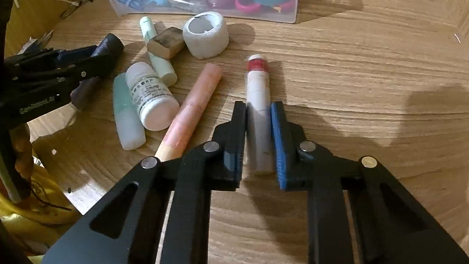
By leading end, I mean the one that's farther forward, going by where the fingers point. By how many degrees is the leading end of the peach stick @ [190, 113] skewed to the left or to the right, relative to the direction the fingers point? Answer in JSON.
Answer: {"direction": "right", "degrees": 22}
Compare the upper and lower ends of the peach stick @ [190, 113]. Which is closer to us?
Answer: Lower
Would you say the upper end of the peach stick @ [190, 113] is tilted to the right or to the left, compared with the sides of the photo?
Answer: Right
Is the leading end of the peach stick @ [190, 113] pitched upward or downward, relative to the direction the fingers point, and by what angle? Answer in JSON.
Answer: {"direction": "up", "degrees": 34}
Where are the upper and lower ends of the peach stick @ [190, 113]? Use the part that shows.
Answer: [217, 64] and [165, 162]
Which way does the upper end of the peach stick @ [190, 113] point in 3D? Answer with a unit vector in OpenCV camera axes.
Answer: [0.36, -0.89, 0.29]
